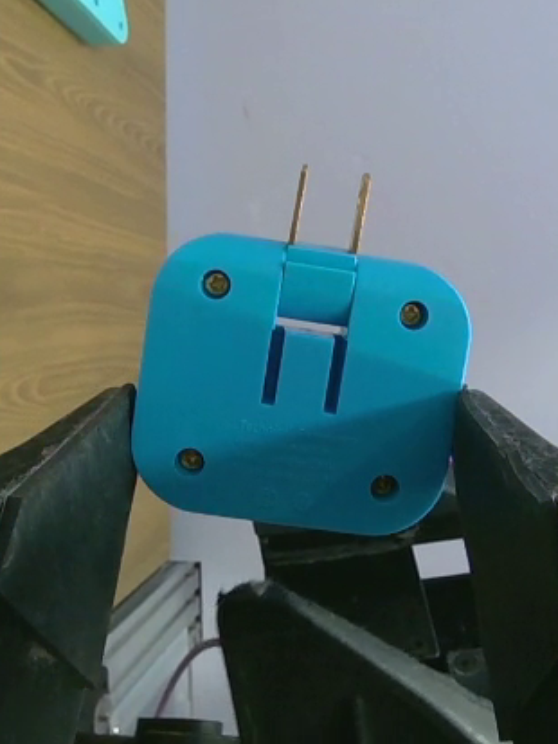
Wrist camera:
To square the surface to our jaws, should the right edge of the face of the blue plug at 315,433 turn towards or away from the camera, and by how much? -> turn it towards the camera by 4°
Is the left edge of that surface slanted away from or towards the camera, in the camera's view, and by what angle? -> towards the camera by 4°
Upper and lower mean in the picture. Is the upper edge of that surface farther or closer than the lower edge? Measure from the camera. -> closer
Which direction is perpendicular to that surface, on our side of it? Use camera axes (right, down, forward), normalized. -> x=0.01, y=0.15, z=-0.99
